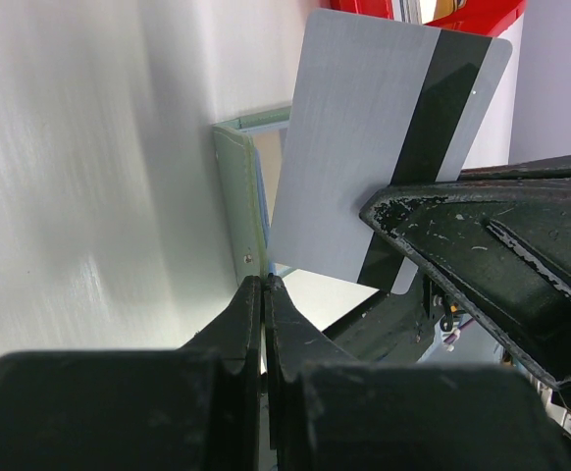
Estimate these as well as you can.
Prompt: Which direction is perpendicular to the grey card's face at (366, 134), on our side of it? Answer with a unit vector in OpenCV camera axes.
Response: [-0.11, 0.47, -0.88]

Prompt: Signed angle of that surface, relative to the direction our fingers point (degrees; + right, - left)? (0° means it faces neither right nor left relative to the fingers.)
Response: -9

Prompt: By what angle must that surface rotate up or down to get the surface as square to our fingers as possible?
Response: Turn it 22° down

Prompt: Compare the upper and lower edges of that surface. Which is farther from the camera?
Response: The lower edge

